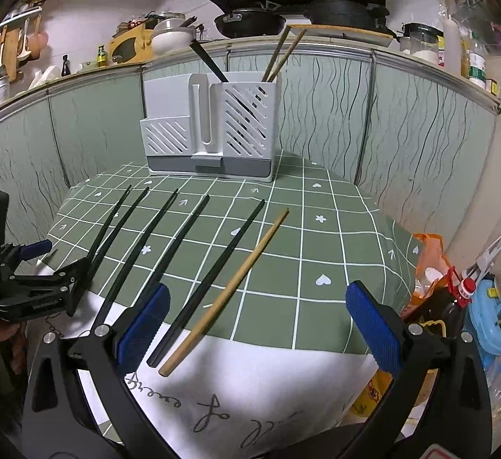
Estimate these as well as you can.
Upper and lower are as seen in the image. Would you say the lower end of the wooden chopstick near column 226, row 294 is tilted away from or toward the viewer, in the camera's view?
Toward

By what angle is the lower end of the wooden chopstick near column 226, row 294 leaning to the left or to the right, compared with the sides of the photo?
Left by 37°

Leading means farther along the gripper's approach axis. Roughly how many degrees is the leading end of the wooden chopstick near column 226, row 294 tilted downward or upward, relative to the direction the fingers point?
Up by 23°

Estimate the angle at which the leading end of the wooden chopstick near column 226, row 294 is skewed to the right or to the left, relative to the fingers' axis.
Right by 29°

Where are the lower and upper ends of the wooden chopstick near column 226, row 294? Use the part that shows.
column 163, row 376 and column 288, row 208

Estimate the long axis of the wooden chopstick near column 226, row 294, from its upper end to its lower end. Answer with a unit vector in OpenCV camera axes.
[-0.47, 0.56, -0.68]

